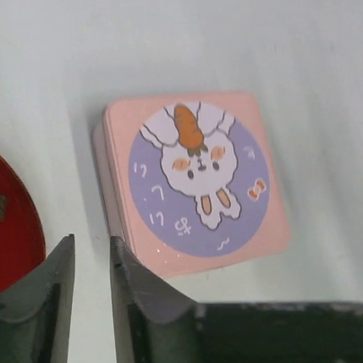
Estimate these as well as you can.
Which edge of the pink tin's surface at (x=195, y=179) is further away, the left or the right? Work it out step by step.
Normal (right, down, forward): (0.48, -0.18, -0.86)
Result: the right edge
